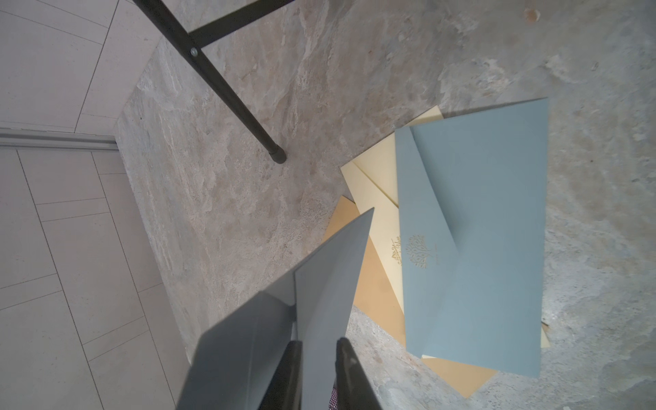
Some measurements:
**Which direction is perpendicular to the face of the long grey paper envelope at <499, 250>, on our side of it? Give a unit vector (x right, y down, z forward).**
x=-0.48, y=0.16, z=-0.86

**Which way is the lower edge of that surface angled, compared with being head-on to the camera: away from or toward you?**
Away

